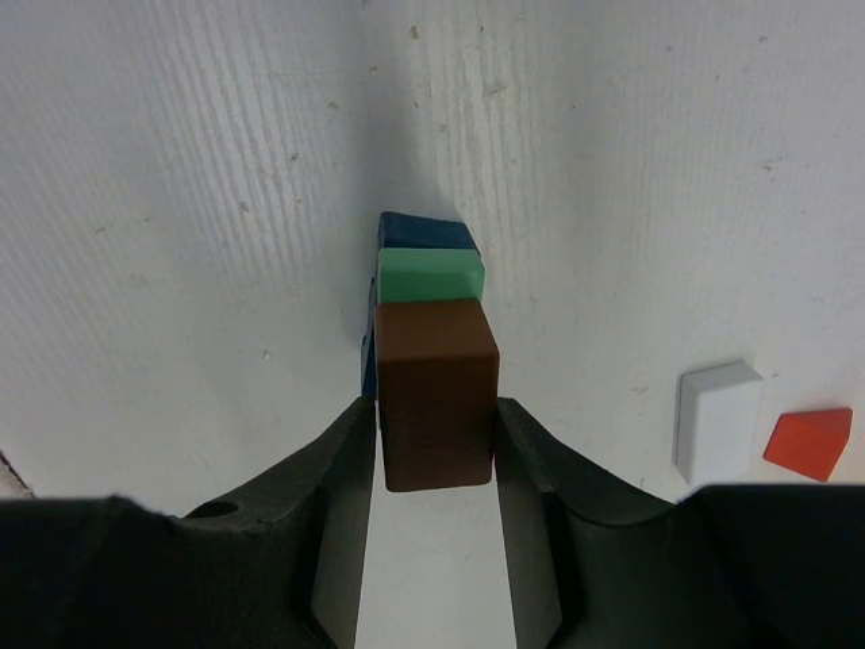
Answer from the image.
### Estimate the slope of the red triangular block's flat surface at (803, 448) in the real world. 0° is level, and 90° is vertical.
43°

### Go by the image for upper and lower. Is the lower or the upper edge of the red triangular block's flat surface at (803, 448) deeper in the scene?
Lower

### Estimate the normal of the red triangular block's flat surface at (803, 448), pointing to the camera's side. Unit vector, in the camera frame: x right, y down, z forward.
(-0.60, 0.35, -0.72)

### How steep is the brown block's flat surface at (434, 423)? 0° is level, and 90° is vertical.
2°

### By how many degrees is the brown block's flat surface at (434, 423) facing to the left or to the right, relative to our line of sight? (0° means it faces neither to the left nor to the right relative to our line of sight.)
Right by 7°

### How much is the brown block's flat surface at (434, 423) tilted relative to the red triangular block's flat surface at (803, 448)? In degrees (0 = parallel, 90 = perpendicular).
42°

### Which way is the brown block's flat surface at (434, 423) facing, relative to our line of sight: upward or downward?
Down

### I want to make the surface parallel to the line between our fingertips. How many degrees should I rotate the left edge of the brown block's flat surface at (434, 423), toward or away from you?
Turn it away from me by 6°

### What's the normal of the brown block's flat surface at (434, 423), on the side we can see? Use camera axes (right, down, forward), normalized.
(0.09, 0.45, -0.89)

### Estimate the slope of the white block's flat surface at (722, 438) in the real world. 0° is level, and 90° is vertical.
6°

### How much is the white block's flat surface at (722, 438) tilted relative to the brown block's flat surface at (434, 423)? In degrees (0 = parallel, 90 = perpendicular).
5°

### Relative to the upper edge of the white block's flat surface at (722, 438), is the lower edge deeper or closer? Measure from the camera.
Deeper

